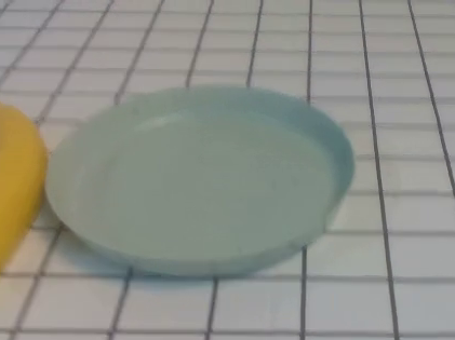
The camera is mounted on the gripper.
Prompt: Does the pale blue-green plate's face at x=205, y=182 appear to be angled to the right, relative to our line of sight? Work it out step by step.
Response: Normal (right, down, forward): [-0.08, -0.81, -0.58]
Result: No.

